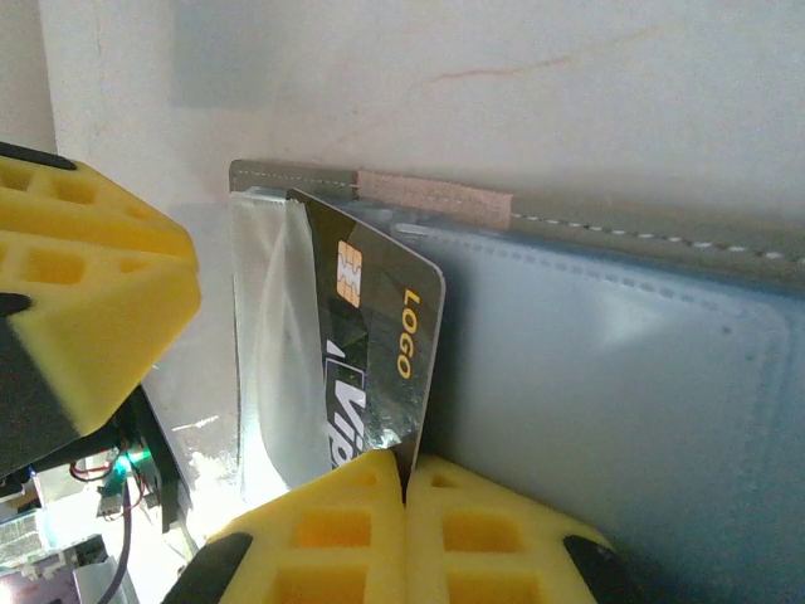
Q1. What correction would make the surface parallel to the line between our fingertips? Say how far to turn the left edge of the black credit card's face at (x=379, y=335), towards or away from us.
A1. Turn it towards us by 51°

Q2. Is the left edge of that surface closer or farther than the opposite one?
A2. Farther

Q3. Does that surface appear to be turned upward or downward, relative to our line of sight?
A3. Down

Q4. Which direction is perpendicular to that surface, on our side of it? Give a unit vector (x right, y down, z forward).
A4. [-0.78, 0.16, -0.60]

